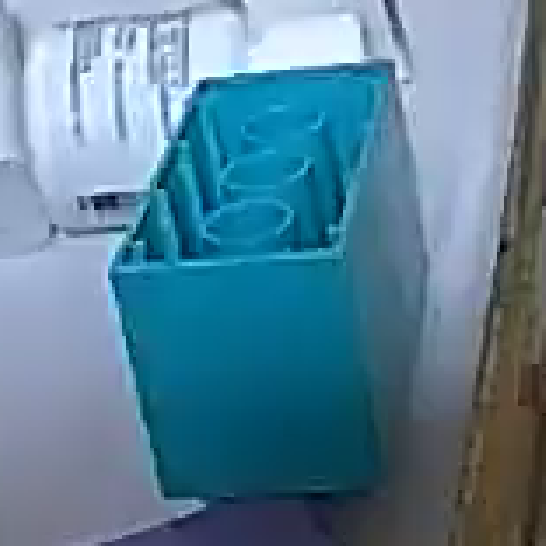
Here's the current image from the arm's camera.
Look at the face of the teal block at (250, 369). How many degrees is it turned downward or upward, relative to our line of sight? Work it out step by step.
Normal (right, down, forward): [-0.11, 0.49, -0.86]
Result: down by 32 degrees
